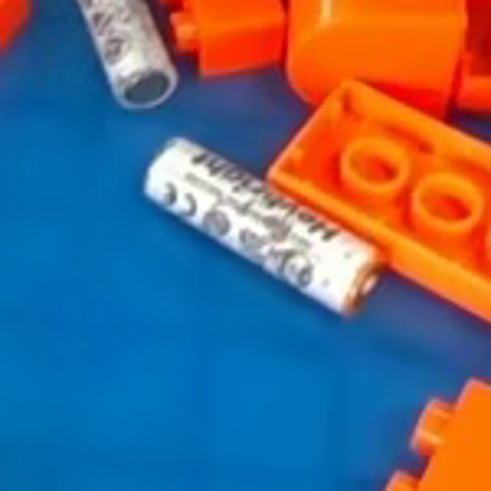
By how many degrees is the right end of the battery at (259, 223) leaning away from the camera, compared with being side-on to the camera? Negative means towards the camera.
-17
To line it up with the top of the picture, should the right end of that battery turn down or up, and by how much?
Turn it 32 deg up
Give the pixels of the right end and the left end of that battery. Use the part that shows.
(367, 291) and (154, 158)
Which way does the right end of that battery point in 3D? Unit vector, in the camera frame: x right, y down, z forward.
(0.81, 0.51, -0.29)
